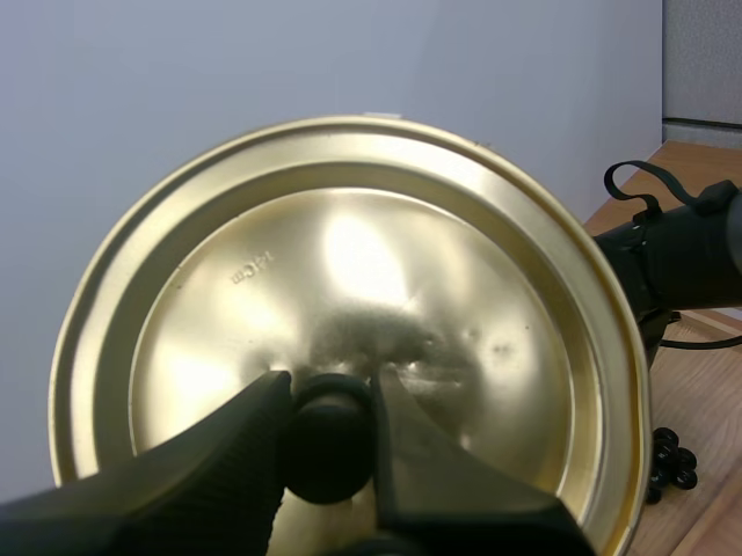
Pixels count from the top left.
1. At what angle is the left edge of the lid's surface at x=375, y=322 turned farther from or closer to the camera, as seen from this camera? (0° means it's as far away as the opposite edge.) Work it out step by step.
Normal (right, down, forward): (-0.09, 0.02, -1.00)
Result: Farther by 5 degrees.
